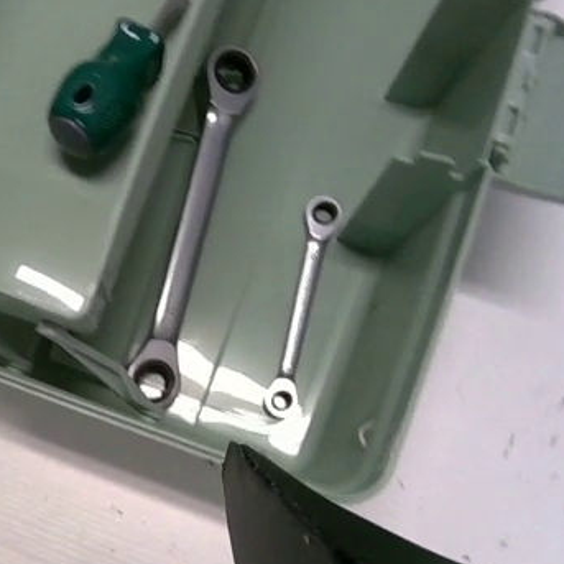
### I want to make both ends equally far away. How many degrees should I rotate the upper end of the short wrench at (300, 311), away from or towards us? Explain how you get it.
Ends: upper (326, 197); lower (275, 420)
Axis, lower to upper (right, down, forward): [0.20, -0.92, 0.33]
Result: Turn it towards us by 18°

